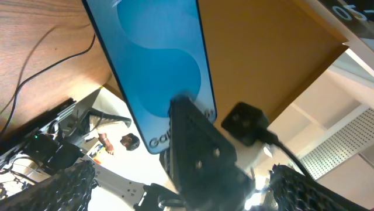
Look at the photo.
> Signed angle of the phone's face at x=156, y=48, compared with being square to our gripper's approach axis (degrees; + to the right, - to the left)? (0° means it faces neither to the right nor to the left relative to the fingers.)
33
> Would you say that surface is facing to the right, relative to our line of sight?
Yep.
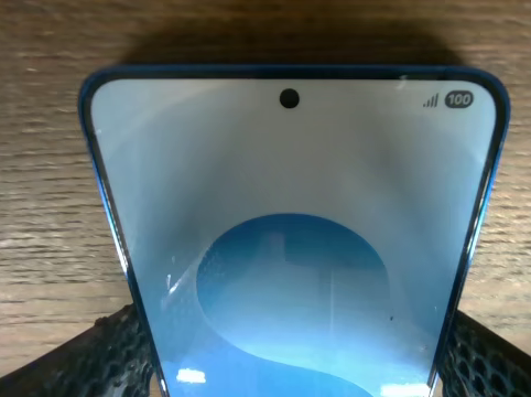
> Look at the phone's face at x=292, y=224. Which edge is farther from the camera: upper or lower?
Lower.
